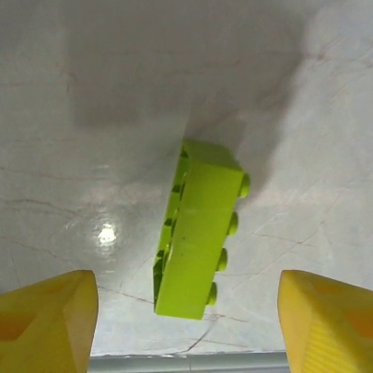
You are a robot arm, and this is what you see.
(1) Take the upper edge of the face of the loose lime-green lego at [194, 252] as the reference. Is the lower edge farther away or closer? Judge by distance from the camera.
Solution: Farther away
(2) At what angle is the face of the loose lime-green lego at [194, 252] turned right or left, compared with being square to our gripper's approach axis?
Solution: Right by 1°
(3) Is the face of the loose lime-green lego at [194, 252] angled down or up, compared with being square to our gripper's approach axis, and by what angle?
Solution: Up by 10°
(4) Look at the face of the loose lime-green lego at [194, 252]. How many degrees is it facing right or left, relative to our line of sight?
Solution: Right by 3°
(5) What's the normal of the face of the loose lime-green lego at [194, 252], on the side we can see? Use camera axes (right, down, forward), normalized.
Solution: x=0.02, y=0.36, z=-0.93
